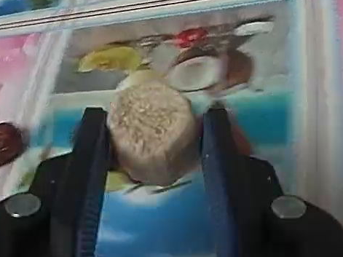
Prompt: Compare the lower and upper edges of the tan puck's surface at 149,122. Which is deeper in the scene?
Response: upper

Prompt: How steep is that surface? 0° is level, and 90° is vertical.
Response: 15 degrees

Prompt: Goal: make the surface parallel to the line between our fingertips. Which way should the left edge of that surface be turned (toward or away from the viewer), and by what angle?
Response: turn it toward the viewer by 9 degrees

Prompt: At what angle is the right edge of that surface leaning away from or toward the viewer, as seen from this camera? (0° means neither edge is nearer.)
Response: toward by 10 degrees

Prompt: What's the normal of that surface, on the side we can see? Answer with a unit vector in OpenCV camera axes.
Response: (-0.12, -0.40, -0.91)

